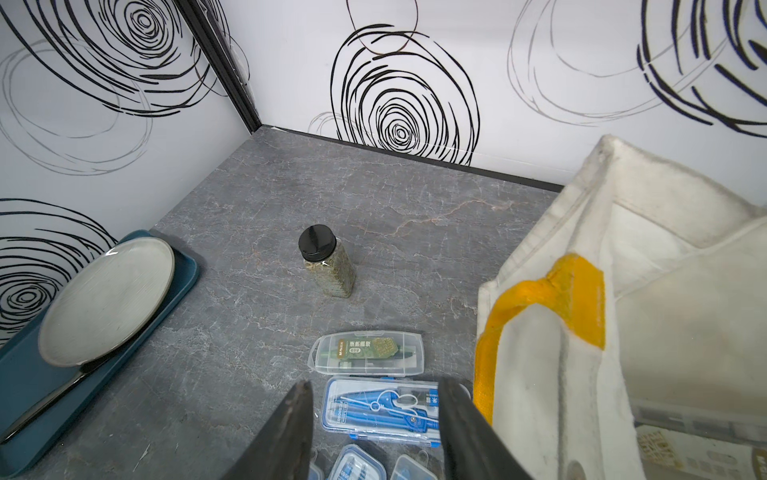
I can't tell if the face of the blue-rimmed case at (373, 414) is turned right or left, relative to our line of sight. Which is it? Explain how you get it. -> Normal (right, down, forward): x=-0.13, y=-0.58, z=-0.81
Result: Left
